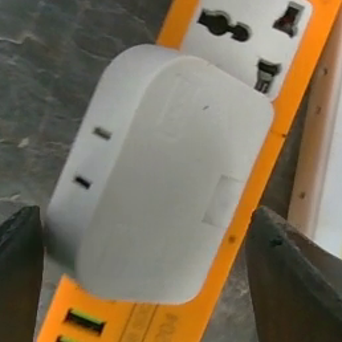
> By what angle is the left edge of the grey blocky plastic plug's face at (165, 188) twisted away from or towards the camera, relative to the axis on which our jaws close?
Towards by 34 deg.
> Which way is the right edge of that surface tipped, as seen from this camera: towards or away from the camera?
Away.
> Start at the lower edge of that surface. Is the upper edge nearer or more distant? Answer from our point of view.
Nearer.
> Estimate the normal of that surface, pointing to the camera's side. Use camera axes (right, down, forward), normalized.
(0.59, 0.30, -0.75)
